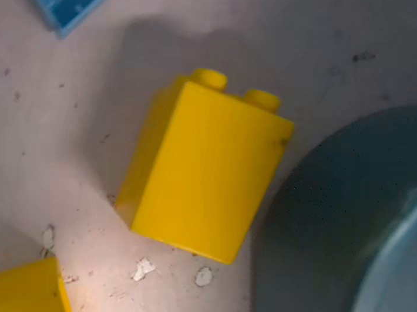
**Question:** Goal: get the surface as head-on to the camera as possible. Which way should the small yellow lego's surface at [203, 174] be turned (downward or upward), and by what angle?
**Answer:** Turn it upward by 8 deg

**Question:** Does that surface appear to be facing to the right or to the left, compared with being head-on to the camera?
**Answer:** To the right

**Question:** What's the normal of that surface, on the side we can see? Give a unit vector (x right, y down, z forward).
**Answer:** x=0.35, y=0.09, z=-0.93

